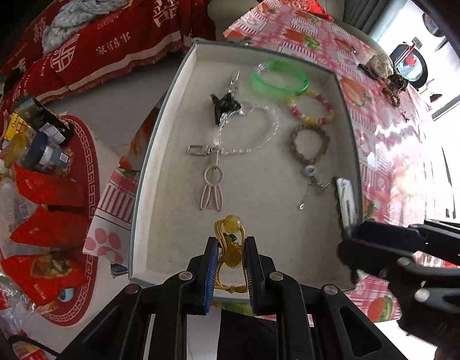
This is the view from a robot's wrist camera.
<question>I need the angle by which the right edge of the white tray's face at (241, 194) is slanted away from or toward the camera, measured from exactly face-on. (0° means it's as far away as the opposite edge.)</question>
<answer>7° away from the camera</answer>
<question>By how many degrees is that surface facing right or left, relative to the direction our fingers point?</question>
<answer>3° right</answer>
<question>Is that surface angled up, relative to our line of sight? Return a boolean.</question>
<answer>true</answer>
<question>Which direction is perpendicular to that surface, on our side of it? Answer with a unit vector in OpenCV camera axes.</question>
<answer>[0.06, -0.27, -0.96]</answer>
